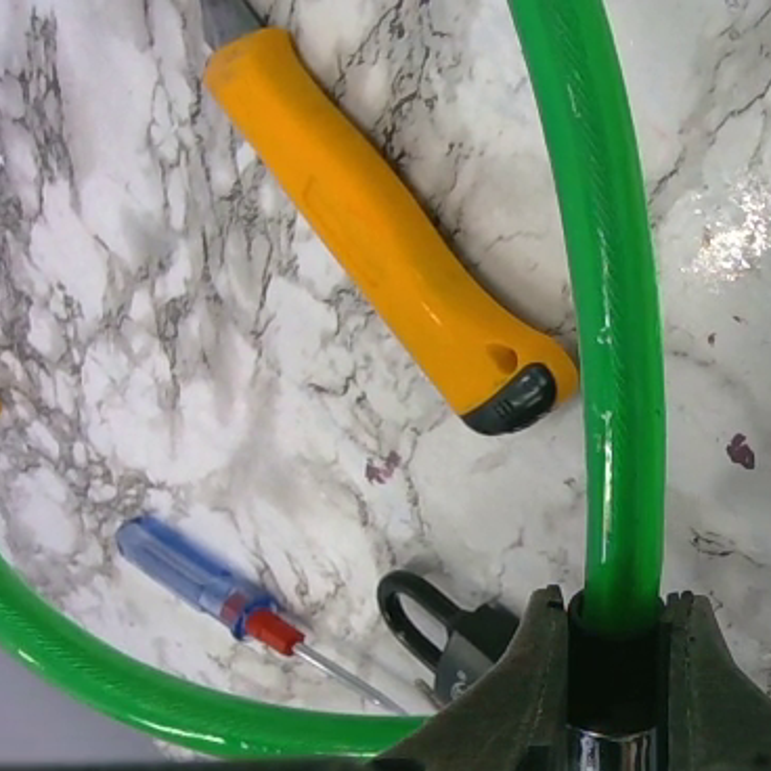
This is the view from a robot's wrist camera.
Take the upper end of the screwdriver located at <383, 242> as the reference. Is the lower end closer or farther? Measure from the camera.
Closer.
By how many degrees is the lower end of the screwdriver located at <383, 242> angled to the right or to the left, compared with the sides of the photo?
To the right by 39 degrees.
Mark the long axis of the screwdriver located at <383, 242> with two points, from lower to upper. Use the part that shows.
<532, 427> and <194, 6>
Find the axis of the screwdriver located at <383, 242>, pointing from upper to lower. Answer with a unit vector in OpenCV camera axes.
[0.58, 0.76, -0.30]
